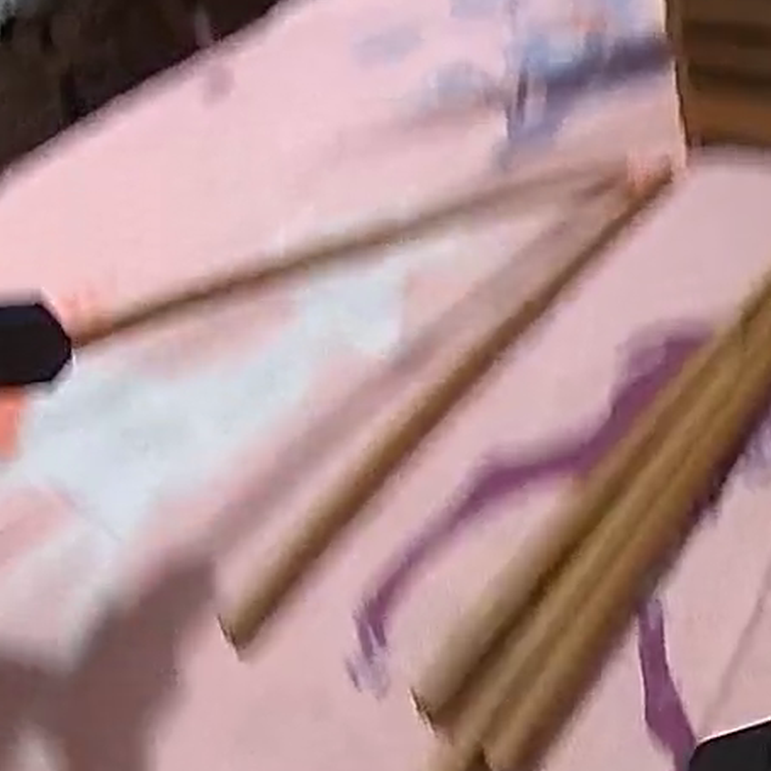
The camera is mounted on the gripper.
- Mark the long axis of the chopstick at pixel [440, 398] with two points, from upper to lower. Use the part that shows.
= [672, 170] and [224, 639]
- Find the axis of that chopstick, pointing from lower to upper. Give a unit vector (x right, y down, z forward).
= (0.65, -0.62, 0.45)
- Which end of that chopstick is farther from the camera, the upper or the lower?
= The upper end
